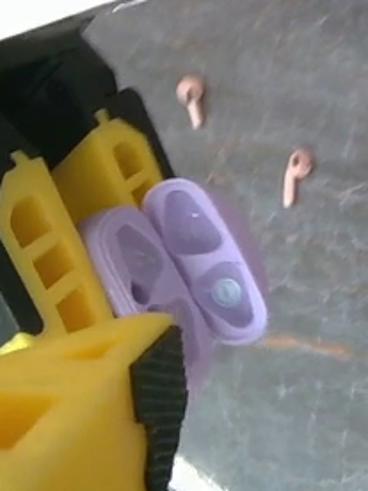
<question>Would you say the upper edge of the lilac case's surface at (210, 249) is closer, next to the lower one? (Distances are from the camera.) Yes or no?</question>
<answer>yes</answer>
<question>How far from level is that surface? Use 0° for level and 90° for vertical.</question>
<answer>28 deg</answer>
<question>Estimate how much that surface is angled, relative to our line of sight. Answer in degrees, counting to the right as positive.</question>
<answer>-9</answer>
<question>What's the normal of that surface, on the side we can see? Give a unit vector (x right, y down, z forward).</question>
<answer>(-0.18, 0.25, -0.95)</answer>
